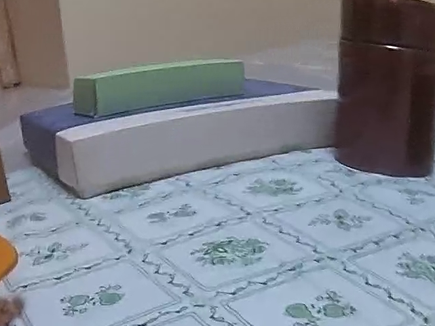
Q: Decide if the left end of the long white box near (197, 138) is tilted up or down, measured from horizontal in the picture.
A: down
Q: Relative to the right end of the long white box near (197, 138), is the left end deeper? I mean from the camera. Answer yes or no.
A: no
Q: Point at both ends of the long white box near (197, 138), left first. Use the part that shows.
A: (57, 171) and (340, 117)
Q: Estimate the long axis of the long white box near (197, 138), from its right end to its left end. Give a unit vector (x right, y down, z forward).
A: [-0.86, 0.19, -0.47]
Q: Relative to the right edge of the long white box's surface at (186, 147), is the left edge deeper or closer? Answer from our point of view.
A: closer
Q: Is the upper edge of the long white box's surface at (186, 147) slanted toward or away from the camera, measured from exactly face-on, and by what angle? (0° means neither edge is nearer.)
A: toward by 4 degrees
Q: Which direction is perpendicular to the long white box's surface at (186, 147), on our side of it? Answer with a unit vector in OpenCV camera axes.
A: [0.50, 0.09, -0.86]
